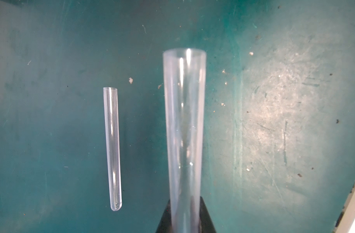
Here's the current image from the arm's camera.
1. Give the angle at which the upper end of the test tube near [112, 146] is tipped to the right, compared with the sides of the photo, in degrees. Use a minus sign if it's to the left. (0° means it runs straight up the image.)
-3
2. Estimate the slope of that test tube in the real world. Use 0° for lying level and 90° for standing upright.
0 deg
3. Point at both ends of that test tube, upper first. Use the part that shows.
[109, 87] and [116, 210]
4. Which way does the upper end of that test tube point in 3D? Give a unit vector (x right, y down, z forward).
(-0.01, -1.00, -0.03)
